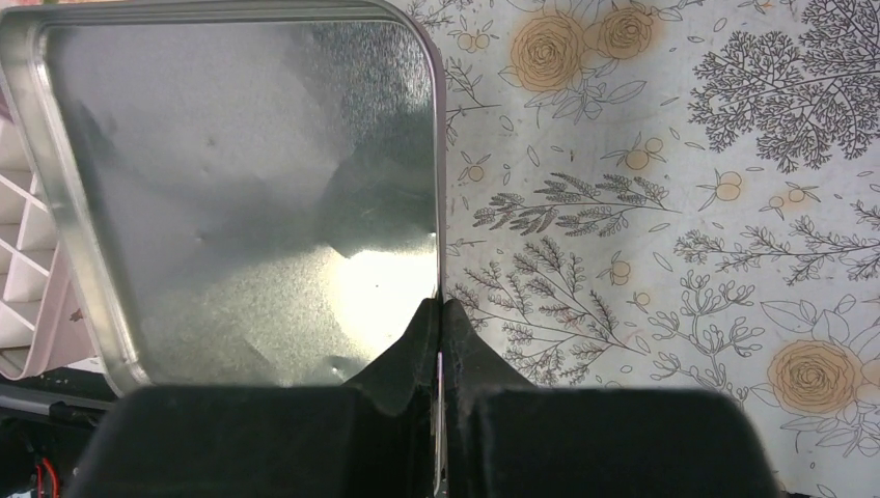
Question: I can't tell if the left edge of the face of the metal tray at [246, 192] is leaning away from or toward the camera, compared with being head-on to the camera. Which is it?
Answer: away

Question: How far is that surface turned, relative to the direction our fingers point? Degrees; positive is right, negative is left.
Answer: -15

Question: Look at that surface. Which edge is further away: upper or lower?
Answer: lower

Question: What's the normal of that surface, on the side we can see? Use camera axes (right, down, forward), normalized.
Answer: x=-0.24, y=0.34, z=-0.91

